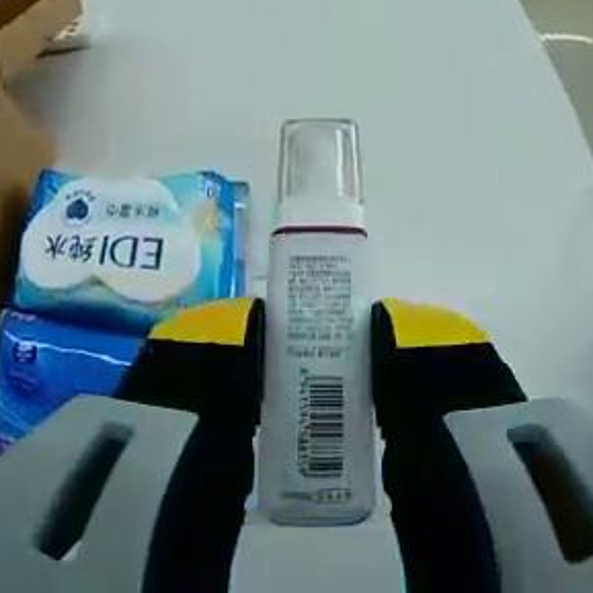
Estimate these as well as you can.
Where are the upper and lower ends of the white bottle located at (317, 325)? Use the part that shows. (315, 119) and (315, 525)
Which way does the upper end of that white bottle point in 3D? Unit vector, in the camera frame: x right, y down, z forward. (0.01, -0.99, 0.17)
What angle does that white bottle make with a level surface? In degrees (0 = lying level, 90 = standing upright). 3 degrees
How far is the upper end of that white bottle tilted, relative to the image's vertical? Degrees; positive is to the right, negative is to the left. 0
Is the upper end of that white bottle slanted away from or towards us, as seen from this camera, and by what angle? 7 degrees away
